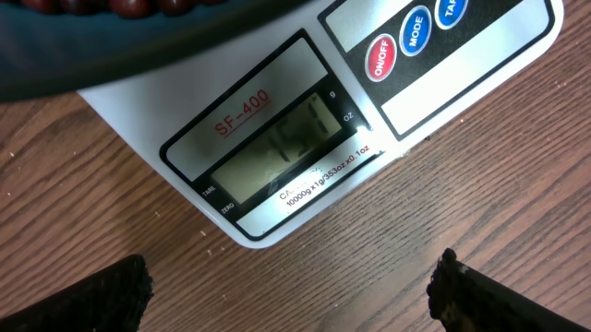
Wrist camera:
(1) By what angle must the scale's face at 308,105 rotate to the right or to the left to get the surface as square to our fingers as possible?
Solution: turn it left by 6°
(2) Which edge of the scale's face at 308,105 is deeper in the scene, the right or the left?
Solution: right
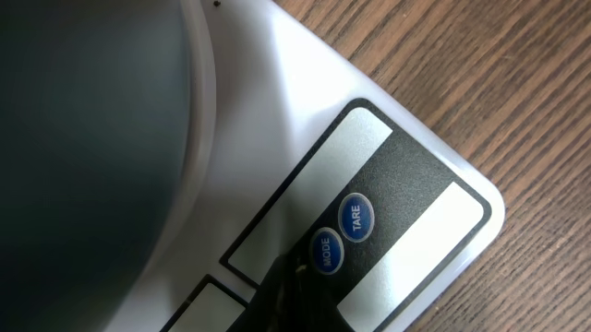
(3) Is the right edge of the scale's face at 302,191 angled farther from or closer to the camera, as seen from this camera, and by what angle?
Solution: closer by 2°
